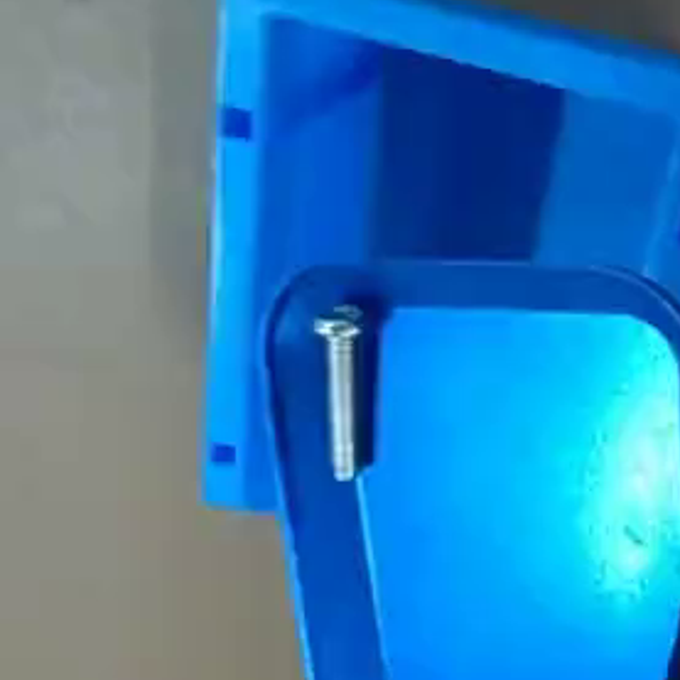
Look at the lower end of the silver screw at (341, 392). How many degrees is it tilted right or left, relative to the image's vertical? 2° right.
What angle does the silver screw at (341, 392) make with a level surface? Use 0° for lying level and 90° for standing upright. 8°.
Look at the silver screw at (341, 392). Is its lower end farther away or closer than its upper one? Farther away.
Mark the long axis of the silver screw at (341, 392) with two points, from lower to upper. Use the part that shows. (345, 480) and (338, 305)
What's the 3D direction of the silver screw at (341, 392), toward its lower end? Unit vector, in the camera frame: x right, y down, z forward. x=0.04, y=0.94, z=0.33
